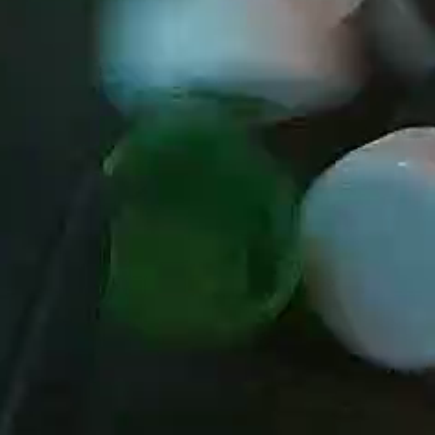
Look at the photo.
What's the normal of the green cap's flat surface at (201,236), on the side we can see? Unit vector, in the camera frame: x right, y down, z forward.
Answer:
[0.16, 0.06, -0.99]
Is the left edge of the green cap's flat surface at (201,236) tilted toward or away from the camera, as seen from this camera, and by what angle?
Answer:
9 degrees toward
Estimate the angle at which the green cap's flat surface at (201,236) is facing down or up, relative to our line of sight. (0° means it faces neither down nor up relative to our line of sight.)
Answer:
4 degrees down
